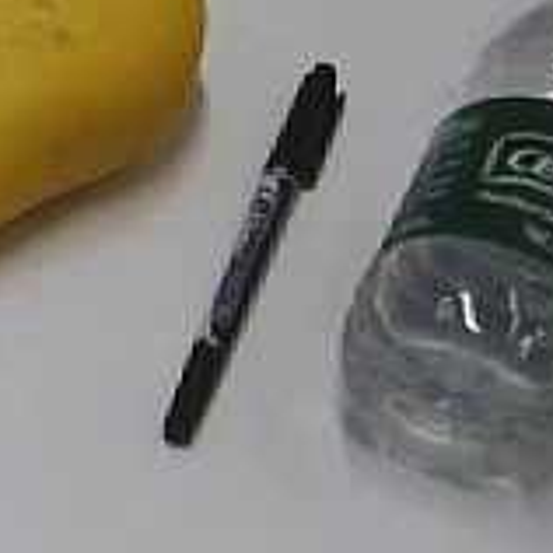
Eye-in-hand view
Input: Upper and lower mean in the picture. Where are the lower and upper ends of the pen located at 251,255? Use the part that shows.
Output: 171,442 and 333,65
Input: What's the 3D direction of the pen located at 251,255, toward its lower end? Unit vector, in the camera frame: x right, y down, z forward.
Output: (-0.29, 0.70, -0.65)
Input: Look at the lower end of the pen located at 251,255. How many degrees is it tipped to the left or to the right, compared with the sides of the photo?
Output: 23° left
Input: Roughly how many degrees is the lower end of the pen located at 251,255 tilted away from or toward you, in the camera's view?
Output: 42° toward
